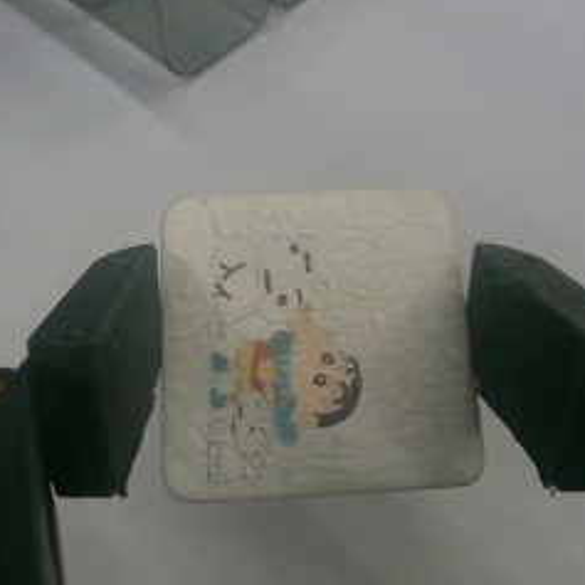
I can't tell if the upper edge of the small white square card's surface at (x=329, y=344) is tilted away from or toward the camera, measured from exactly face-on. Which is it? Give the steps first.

Normal (right, down, forward): (0.04, -0.23, -0.97)
Result: away

